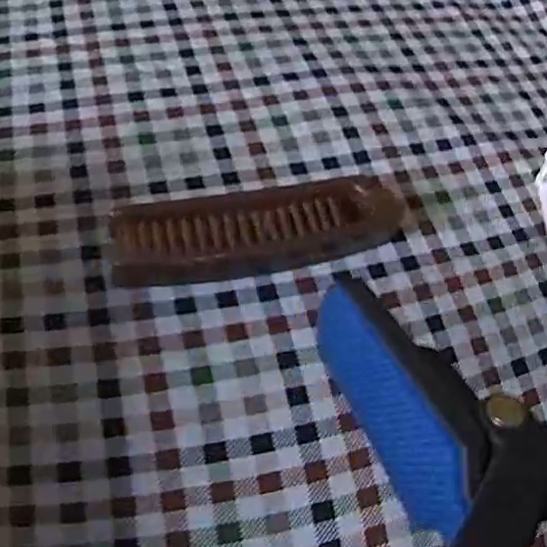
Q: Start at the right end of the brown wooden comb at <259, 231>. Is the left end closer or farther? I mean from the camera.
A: closer
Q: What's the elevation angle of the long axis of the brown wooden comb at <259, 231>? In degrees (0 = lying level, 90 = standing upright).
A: 0 degrees
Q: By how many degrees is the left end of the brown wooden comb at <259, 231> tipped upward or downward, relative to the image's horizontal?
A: 9 degrees down
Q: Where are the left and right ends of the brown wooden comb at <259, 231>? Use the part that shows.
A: <110, 252> and <405, 205>
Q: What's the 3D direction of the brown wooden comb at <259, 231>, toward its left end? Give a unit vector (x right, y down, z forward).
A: [-0.94, 0.15, -0.29]
